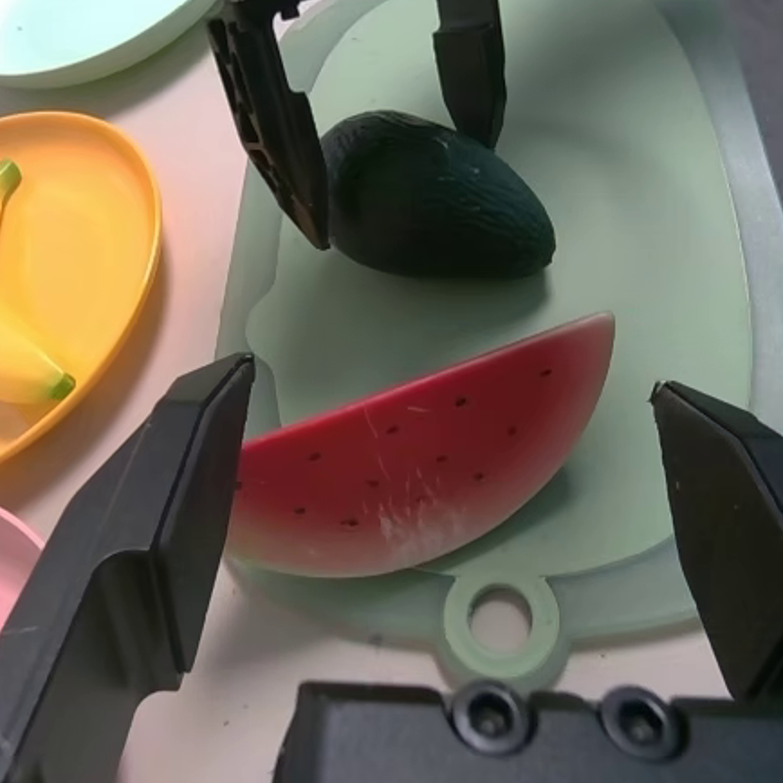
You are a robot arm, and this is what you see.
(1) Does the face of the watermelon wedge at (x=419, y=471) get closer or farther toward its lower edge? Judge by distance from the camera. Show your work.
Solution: Normal (right, down, forward): x=0.18, y=0.55, z=-0.81
Result: Farther
